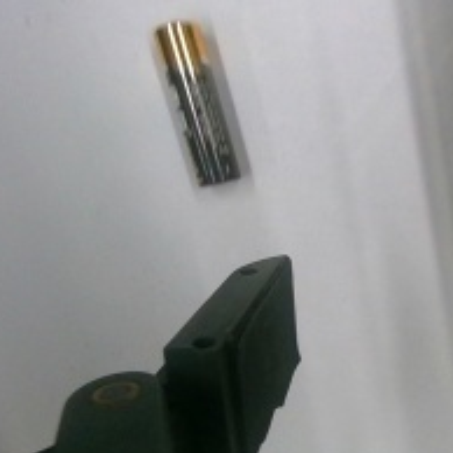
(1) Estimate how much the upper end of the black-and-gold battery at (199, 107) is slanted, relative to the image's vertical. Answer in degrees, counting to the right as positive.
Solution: -16
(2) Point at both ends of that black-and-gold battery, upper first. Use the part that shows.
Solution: (175, 23) and (221, 182)
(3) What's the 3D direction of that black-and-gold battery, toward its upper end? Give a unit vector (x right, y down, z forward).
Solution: x=-0.26, y=-0.96, z=-0.06
